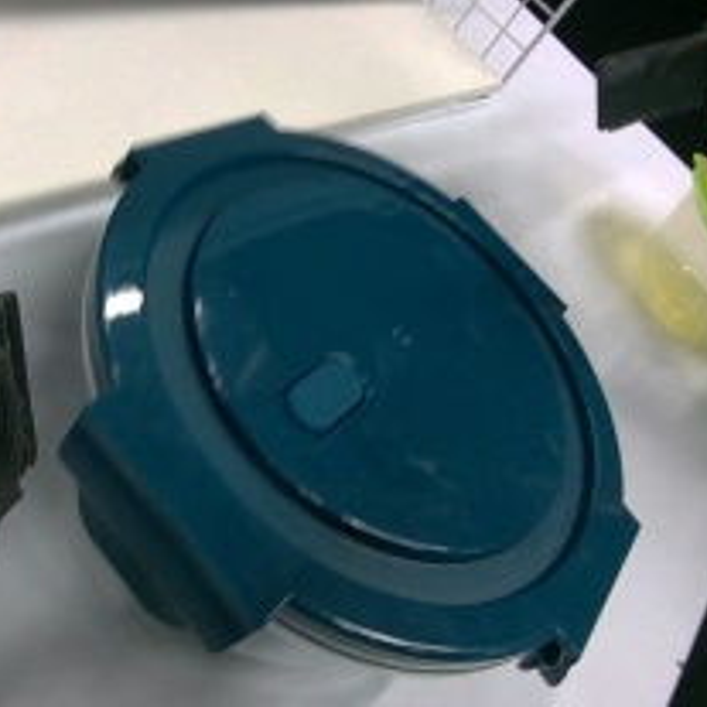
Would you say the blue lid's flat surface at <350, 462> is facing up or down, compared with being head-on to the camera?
Up
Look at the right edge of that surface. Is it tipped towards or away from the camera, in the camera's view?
Away
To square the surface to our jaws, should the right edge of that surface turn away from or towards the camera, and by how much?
Turn it towards the camera by 29°
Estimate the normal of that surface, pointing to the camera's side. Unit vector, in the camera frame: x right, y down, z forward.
x=0.51, y=-0.52, z=-0.69
